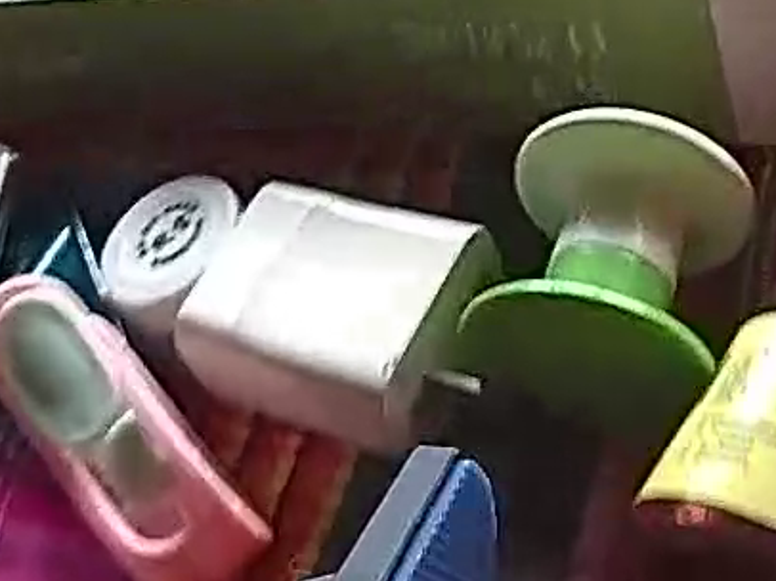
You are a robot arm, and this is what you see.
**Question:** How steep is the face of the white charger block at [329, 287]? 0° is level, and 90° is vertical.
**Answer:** 2 degrees

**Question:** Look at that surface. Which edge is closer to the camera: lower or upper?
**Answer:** the lower edge

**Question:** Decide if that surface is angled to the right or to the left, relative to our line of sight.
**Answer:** to the left

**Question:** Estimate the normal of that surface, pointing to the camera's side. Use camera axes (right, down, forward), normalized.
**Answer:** (-0.34, -0.60, -0.73)

